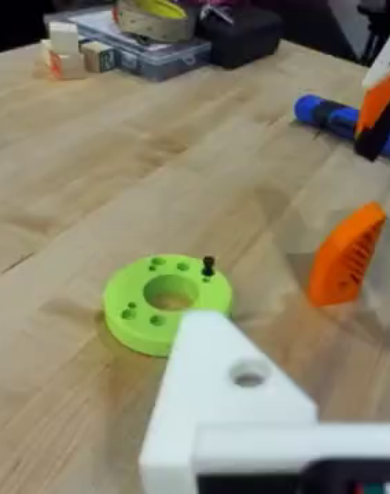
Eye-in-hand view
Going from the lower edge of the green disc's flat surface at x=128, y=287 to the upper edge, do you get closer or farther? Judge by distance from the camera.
Farther
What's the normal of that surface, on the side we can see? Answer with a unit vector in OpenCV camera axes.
(0.05, -0.78, -0.63)
